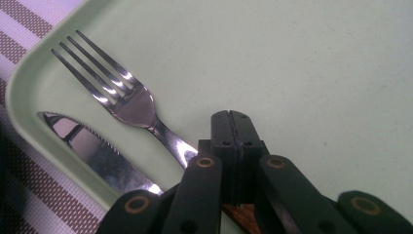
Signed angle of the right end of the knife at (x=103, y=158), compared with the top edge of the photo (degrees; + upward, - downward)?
-39

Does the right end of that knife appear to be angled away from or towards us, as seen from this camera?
Towards us

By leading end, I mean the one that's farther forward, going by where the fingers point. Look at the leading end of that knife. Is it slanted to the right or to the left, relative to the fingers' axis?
To the left

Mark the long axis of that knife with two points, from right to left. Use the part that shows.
(x=155, y=200) and (x=43, y=109)

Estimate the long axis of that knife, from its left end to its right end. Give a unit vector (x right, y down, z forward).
(0.81, 0.56, -0.17)

